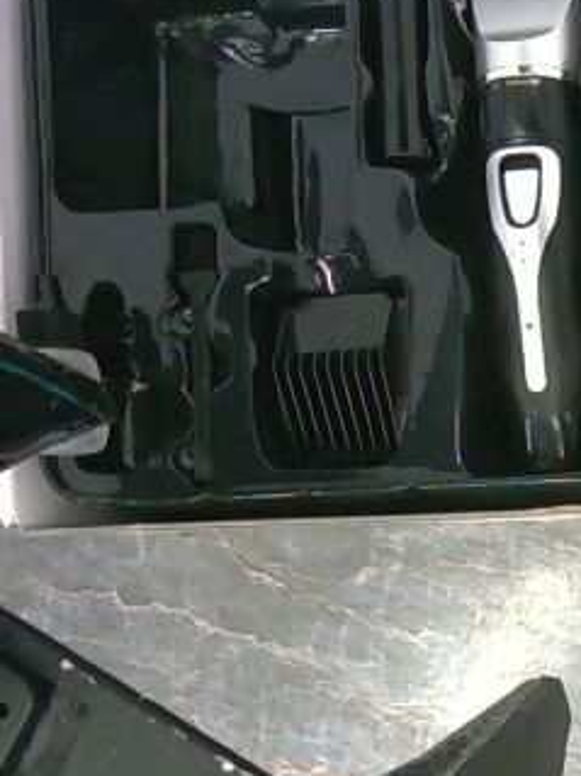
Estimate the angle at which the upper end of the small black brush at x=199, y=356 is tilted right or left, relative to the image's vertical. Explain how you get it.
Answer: Ends: upper x=193, y=225; lower x=205, y=482
Result: 3 deg left.
